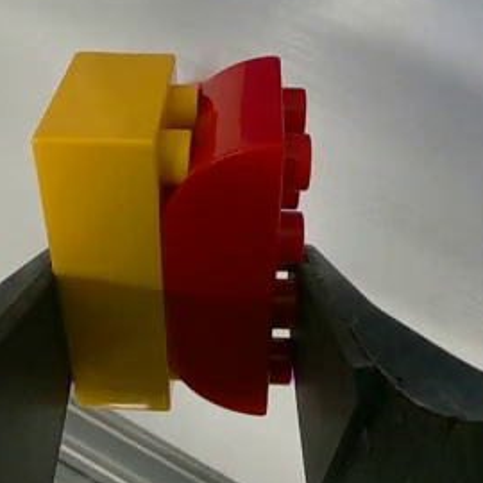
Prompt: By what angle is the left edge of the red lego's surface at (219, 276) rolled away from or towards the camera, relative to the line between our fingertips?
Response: away by 2 deg

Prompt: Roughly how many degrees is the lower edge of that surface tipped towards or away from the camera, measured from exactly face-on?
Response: away by 41 deg

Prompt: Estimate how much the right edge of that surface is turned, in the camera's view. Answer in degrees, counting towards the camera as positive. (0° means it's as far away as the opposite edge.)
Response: 3

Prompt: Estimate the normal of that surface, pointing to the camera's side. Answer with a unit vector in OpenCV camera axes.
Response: [-0.02, 0.62, -0.78]

